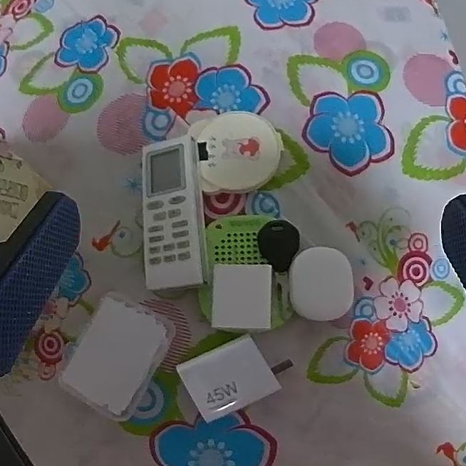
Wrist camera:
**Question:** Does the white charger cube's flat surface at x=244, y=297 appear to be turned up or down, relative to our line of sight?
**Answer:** up

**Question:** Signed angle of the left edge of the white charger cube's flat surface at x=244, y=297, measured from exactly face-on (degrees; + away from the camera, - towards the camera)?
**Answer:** 4

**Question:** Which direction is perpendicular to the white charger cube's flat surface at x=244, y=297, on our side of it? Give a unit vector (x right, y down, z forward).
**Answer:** [-0.09, -0.29, -0.95]

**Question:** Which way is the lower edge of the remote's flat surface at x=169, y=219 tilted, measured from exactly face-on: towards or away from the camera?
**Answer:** towards

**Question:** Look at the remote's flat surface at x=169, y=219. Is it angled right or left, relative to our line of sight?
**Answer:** left

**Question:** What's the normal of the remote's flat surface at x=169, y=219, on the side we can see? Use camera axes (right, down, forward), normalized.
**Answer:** [-0.34, -0.25, -0.91]

